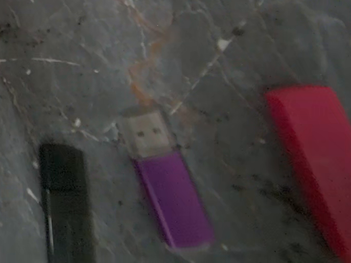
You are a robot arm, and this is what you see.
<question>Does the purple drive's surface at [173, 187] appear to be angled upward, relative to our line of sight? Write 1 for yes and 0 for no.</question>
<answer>0</answer>
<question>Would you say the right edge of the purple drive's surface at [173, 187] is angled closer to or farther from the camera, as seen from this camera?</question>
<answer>Farther</answer>
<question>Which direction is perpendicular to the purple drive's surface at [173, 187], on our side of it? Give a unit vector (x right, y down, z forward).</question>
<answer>[0.46, 0.18, -0.87]</answer>
